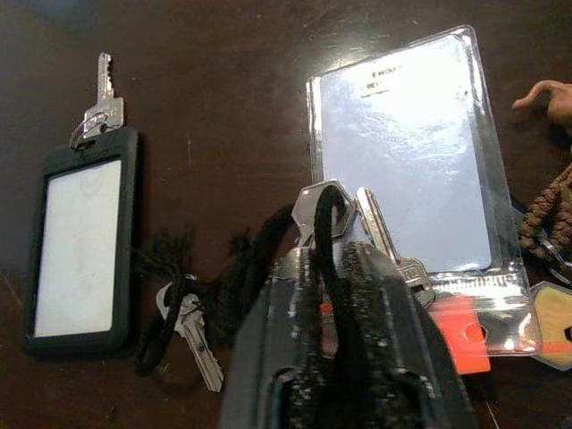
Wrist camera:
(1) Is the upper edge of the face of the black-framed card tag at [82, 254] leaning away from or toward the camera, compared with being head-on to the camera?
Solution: away
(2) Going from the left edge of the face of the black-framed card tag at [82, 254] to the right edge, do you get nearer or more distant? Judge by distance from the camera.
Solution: nearer
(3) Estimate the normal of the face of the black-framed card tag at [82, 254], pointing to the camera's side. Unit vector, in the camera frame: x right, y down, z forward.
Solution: x=-0.41, y=-0.22, z=-0.88
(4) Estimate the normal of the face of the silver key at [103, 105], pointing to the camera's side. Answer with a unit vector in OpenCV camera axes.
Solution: x=-0.37, y=-0.25, z=-0.90
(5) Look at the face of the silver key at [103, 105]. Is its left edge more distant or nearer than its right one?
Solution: more distant
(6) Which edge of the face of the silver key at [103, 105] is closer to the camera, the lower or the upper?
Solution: lower
